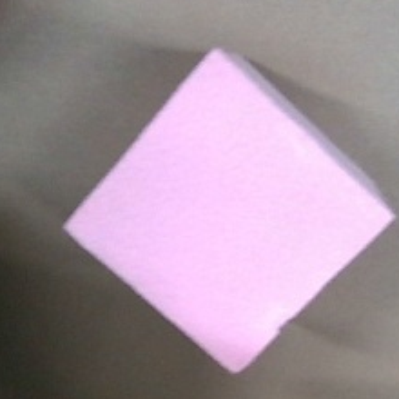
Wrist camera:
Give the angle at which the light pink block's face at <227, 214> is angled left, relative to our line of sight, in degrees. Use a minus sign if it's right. 8
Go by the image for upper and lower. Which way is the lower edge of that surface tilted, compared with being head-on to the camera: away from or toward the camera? away
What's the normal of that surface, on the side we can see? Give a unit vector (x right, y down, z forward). [-0.18, 0.16, -0.97]
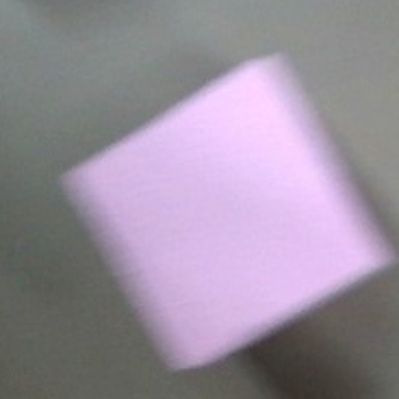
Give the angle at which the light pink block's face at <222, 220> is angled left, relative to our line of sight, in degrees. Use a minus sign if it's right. 15
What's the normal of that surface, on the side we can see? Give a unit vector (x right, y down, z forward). [-0.28, -0.10, -0.96]
